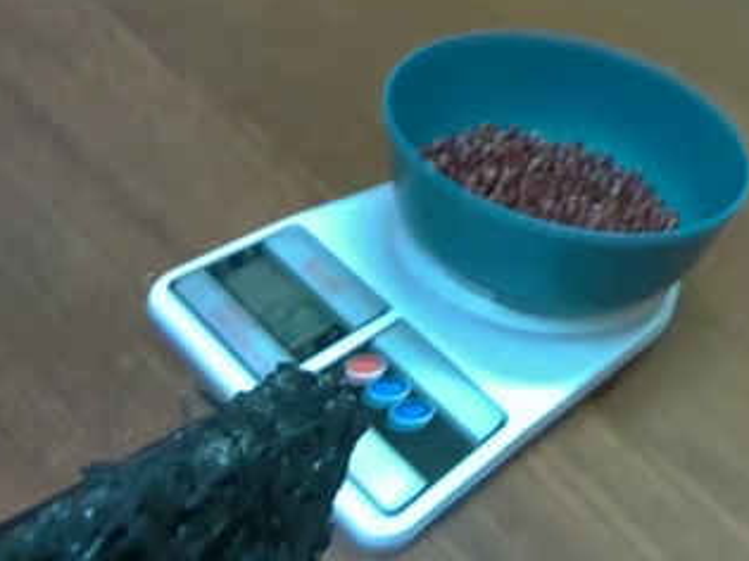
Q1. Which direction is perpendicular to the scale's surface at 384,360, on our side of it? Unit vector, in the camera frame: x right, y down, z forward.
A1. (0.00, -0.68, -0.73)

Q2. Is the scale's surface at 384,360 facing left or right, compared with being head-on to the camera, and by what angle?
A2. 0 deg

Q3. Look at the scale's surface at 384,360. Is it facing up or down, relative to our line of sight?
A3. up

